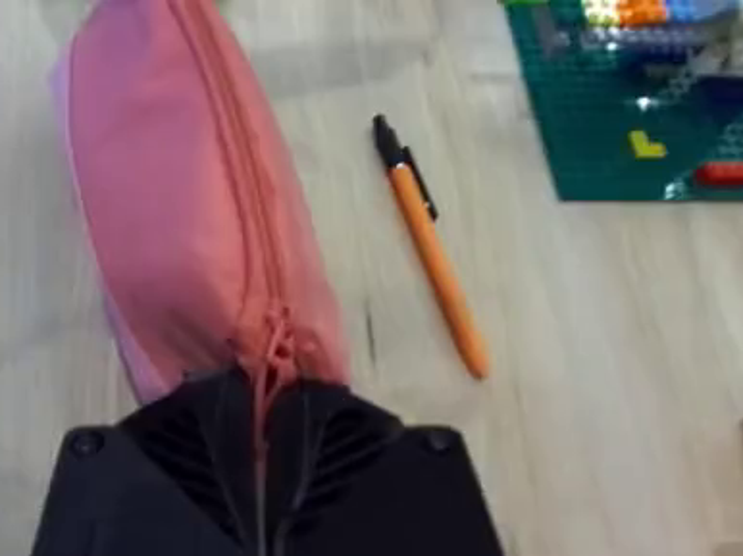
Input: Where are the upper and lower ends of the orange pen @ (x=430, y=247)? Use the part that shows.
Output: (x=379, y=114) and (x=481, y=378)
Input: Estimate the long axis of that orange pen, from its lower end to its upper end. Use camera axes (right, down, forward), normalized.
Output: (-0.31, -0.88, 0.35)
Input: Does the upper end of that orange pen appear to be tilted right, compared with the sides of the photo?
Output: No.
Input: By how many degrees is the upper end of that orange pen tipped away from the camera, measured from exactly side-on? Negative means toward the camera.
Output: 22
